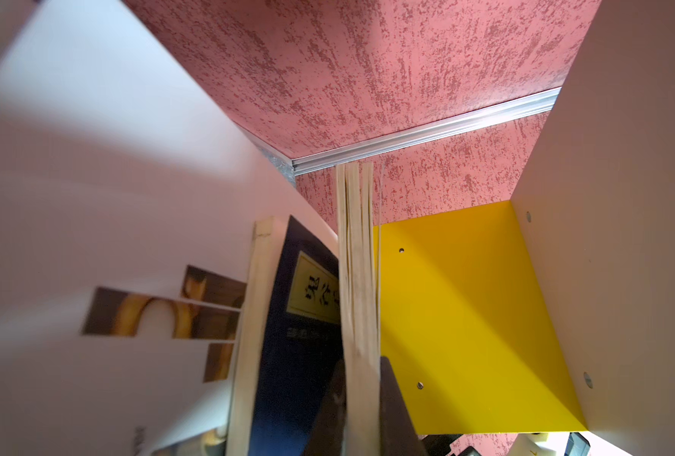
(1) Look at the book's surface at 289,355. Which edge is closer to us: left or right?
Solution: left
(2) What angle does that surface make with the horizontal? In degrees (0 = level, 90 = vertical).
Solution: 6 deg
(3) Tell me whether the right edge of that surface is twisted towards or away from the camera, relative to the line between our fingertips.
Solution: away
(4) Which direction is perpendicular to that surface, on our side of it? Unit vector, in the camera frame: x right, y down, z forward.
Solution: [0.91, -0.11, -0.40]
